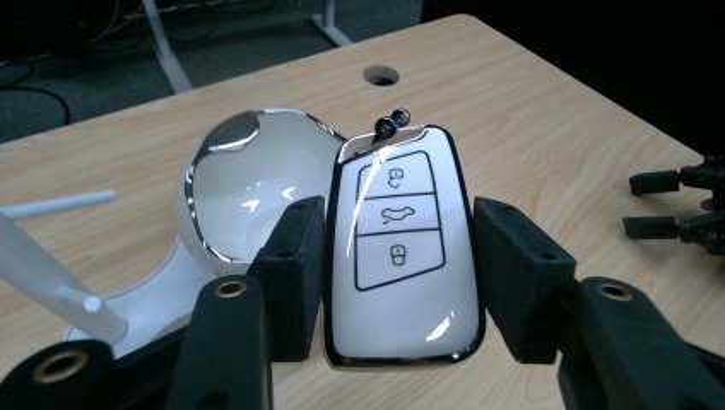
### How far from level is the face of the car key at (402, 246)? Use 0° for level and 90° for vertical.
10°.

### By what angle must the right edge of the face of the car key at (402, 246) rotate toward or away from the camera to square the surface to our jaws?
Turn it away from the camera by 4°.

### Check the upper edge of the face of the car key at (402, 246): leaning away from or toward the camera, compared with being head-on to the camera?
Away.

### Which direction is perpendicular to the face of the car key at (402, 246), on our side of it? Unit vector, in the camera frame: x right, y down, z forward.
(-0.07, -0.53, -0.84)

